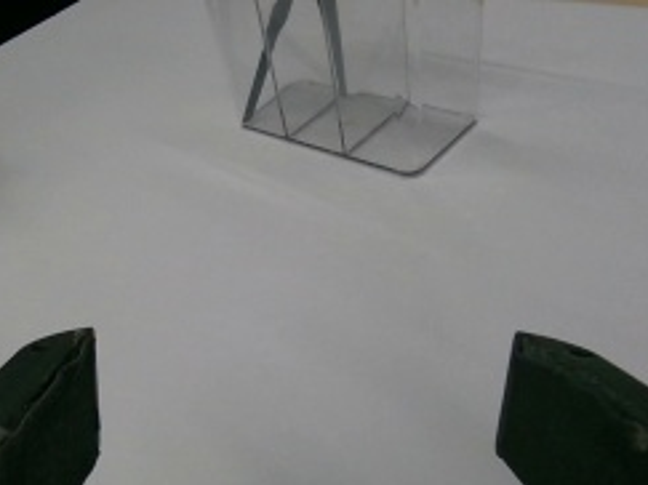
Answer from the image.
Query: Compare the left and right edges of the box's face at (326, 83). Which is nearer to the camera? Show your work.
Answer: Normal (right, down, forward): x=-0.65, y=0.57, z=-0.51
Result: right
